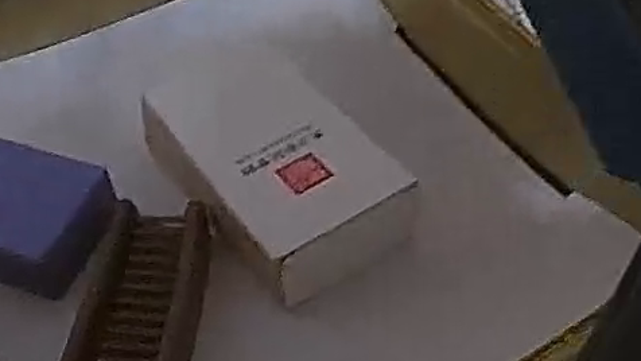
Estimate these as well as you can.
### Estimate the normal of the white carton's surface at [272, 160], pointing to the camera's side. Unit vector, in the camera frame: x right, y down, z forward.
x=-0.08, y=-0.60, z=-0.79

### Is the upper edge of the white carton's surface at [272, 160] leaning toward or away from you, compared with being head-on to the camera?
away

